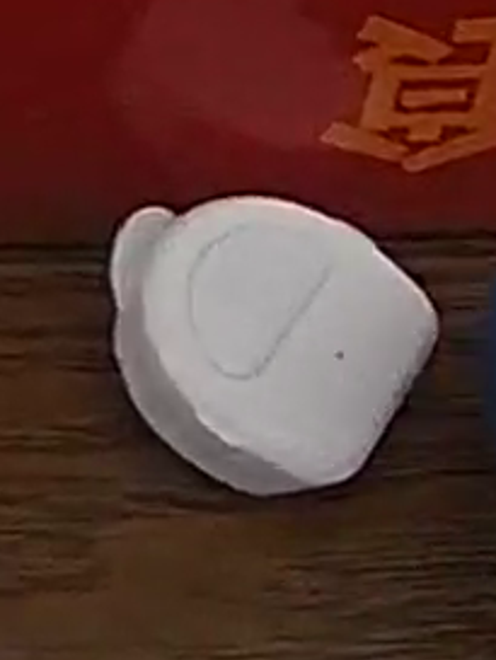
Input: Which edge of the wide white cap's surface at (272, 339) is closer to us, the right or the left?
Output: the left edge
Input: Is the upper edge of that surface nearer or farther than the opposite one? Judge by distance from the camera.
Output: farther
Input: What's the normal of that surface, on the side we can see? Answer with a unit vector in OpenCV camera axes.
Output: [0.25, -0.34, -0.91]
